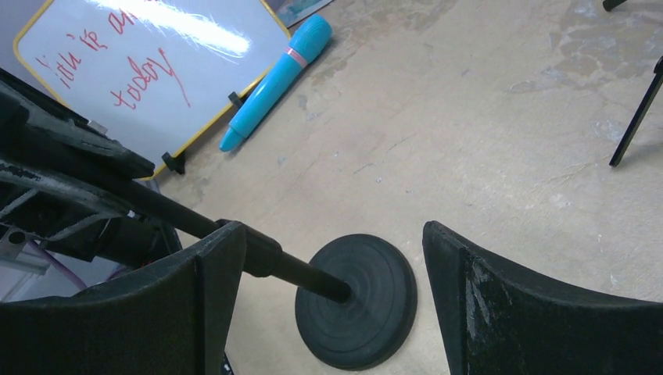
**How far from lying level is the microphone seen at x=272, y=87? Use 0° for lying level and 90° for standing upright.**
3°

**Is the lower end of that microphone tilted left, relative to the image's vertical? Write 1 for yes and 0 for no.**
1

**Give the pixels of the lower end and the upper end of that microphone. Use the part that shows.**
x=221, y=150 and x=326, y=21

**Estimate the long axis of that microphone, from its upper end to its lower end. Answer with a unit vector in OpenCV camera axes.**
x=-0.64, y=0.76, z=0.06

